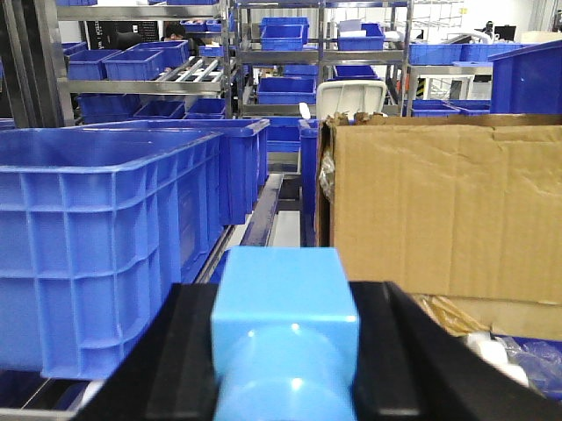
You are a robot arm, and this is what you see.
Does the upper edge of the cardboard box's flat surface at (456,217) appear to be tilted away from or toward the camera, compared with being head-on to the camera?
Toward.
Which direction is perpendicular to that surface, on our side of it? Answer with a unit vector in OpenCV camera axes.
(-0.16, 0.23, -0.96)
